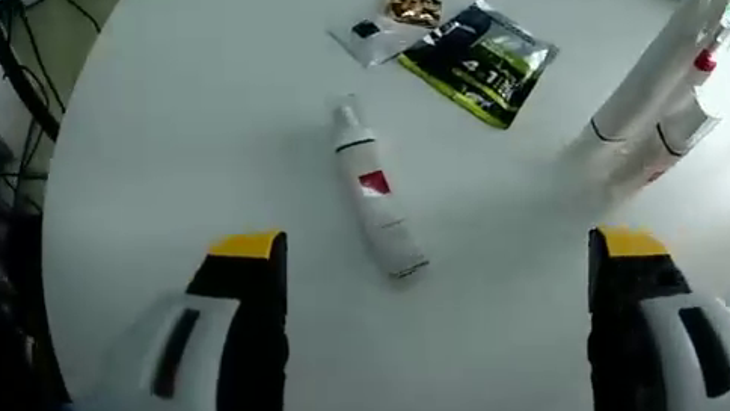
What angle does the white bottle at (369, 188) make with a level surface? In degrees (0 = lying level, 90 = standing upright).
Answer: 2 degrees
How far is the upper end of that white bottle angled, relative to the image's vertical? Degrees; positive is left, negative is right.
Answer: 21
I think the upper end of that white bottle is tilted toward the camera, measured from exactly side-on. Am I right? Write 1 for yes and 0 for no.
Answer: 0
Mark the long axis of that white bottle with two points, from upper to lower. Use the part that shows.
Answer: (339, 99) and (406, 275)
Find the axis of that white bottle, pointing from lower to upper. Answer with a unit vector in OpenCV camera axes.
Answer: [-0.32, -0.90, 0.30]
